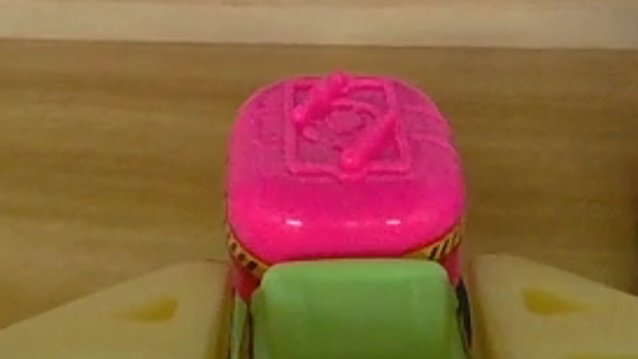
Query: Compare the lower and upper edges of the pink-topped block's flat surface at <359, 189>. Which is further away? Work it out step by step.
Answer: Normal (right, down, forward): (0.00, -0.68, -0.73)
Result: upper
